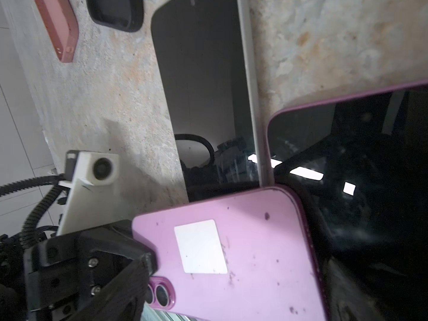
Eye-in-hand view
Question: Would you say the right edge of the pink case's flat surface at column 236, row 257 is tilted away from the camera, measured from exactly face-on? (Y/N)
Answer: N

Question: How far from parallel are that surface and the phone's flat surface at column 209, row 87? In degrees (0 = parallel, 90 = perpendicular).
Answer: 12 deg

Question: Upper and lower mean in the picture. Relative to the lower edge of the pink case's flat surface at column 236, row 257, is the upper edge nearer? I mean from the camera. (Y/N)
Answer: Y

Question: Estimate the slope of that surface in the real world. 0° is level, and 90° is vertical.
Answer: 12 deg

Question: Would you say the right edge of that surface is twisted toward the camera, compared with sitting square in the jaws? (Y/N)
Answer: Y

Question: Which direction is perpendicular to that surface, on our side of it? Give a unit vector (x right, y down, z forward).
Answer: [-0.63, 0.16, -0.76]

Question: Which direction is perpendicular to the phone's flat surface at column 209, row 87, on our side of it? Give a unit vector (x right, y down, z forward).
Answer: [-0.69, 0.33, -0.64]

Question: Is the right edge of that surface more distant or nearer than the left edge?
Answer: nearer

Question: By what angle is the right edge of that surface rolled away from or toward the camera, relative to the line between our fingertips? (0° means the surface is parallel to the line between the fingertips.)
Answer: toward the camera by 40 deg

